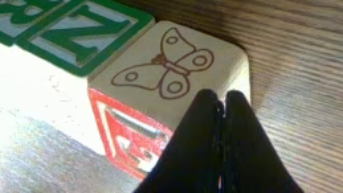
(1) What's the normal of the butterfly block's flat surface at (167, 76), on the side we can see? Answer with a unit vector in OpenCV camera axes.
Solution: [-0.11, -0.66, -0.74]
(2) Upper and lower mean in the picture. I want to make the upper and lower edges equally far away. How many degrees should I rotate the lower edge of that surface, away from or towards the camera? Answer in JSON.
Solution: {"turn": "away", "degrees": 44}
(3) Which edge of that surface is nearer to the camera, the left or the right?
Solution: The right edge.
